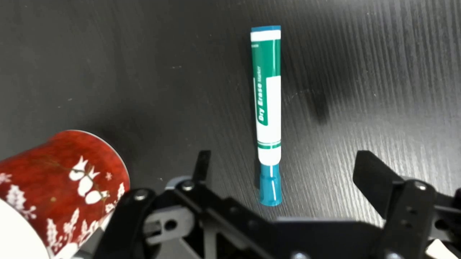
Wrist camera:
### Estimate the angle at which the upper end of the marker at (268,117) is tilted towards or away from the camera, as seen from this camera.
towards by 22 deg

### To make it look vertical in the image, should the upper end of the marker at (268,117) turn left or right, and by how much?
turn it right by 2 deg

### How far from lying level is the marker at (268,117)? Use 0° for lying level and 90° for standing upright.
2 deg

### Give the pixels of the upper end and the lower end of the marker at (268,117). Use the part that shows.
(266,26) and (270,206)

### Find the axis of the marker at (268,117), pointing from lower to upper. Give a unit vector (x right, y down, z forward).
(-0.08, -0.93, -0.37)

